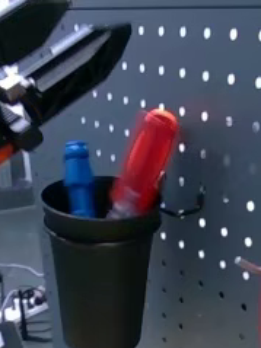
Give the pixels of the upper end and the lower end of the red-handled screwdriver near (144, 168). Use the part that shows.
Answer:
(166, 110) and (123, 222)
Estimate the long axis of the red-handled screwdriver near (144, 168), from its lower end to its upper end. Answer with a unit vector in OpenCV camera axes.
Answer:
[0.34, -0.89, -0.32]
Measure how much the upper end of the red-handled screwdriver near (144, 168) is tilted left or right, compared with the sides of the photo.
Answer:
Right by 21 degrees
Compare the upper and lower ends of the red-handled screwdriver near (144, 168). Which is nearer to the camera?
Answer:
The upper end
